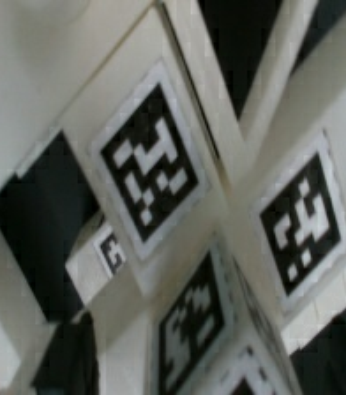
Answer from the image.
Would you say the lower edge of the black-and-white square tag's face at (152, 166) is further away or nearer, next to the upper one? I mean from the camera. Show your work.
Normal (right, down, forward): x=0.03, y=0.37, z=-0.93
Result: Further away.
